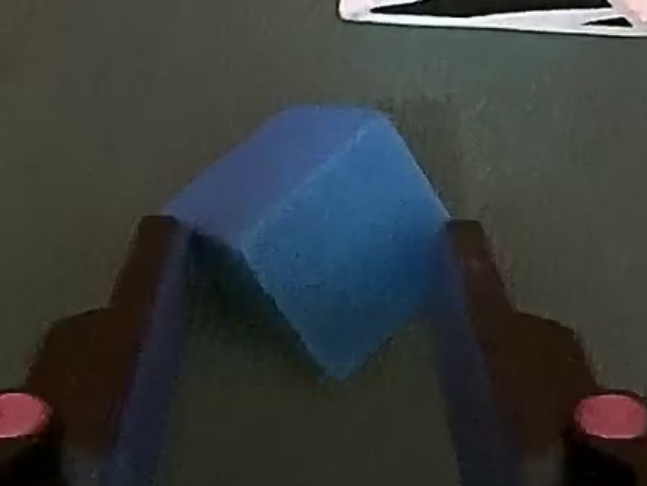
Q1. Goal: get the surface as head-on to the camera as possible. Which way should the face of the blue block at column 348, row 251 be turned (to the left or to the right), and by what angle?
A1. Turn it 33° to the left.

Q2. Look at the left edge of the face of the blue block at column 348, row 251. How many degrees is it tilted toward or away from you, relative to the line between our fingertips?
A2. 29° toward me.

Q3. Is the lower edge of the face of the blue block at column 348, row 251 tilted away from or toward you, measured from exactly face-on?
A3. Away from me.

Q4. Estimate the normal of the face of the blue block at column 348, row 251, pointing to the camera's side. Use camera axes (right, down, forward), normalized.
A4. (0.51, 0.17, -0.84)

